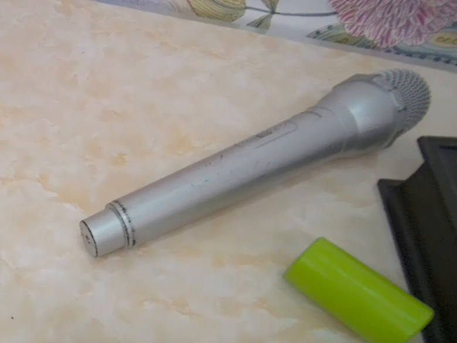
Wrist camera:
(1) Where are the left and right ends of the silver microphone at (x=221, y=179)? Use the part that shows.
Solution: (x=85, y=243) and (x=426, y=82)
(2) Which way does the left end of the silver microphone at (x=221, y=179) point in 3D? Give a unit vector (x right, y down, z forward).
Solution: [-0.76, 0.35, -0.55]
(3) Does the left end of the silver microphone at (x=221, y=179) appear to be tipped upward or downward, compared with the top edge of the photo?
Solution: Down.
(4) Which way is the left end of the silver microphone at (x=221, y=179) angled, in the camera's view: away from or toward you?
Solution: Toward.
